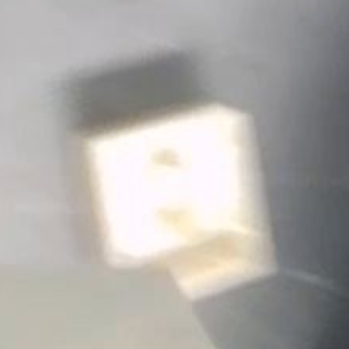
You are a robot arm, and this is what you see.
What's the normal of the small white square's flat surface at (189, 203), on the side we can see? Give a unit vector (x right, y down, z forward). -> x=0.43, y=0.15, z=-0.89
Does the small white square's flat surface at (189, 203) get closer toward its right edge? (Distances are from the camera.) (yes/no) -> No
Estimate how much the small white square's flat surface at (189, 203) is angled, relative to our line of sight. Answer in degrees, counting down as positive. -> 11
